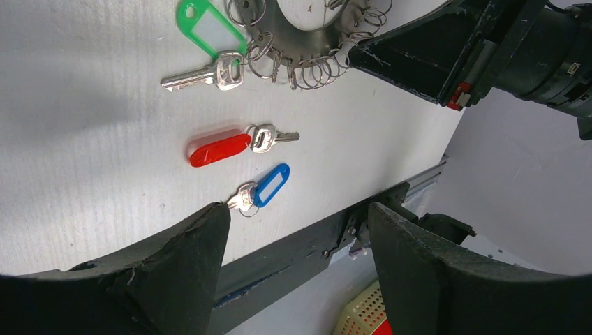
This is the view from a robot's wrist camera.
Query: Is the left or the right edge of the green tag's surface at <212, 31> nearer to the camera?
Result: the left edge
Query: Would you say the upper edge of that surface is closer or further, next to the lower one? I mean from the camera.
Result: closer
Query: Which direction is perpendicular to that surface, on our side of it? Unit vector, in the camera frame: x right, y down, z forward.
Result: (0.67, 0.50, -0.55)
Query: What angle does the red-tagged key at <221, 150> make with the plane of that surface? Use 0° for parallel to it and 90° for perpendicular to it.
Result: 0 degrees
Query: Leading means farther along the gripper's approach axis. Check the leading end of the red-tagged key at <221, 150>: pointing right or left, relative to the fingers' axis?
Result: right
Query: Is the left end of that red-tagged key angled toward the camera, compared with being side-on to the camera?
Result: yep
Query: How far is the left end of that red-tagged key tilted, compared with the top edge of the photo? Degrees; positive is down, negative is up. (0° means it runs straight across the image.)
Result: 19
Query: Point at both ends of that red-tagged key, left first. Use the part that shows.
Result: <189, 161> and <252, 139>
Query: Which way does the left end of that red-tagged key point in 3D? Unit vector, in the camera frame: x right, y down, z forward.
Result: (-0.74, 0.34, -0.58)
